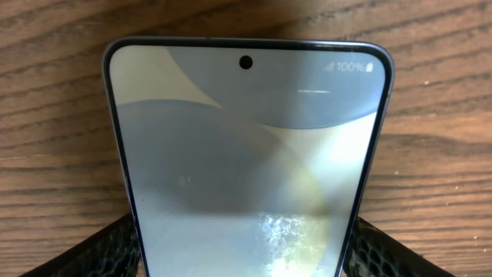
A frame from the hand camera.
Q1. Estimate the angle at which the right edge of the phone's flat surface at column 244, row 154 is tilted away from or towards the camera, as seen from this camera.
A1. Towards by 1 degree

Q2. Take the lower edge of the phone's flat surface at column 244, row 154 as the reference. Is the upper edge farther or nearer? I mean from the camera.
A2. Nearer

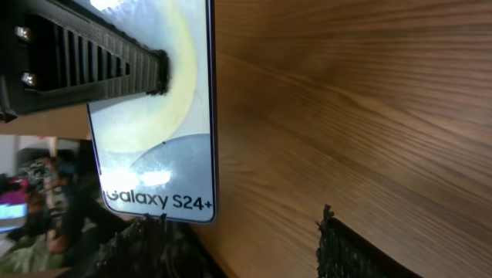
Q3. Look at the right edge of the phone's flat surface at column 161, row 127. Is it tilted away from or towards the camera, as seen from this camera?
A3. Towards

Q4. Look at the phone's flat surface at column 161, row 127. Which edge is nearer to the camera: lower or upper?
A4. Upper

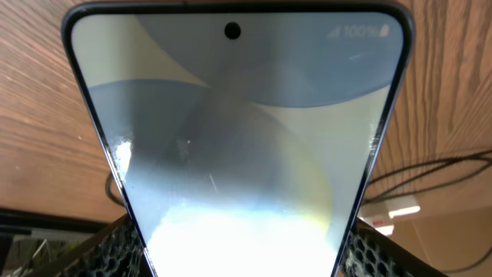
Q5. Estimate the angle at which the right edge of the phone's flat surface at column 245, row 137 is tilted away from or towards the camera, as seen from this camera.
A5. Towards by 2 degrees

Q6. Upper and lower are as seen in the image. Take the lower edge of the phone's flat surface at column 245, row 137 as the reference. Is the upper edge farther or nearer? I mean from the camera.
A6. Nearer

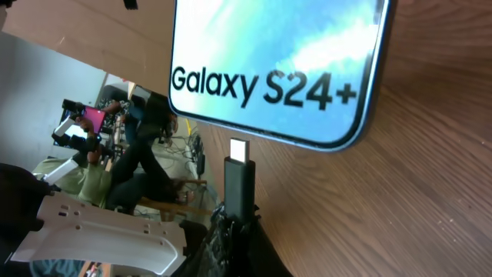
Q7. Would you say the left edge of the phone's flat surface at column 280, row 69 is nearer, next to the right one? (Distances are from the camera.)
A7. No

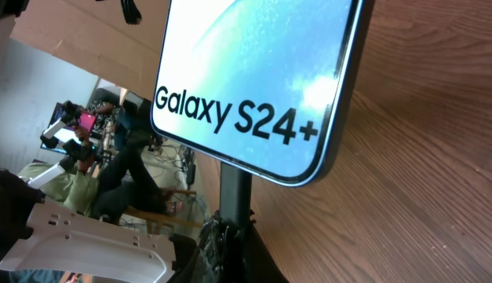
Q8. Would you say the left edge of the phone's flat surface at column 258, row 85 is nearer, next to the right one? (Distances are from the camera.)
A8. No

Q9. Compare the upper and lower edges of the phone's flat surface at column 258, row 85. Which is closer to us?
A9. Lower

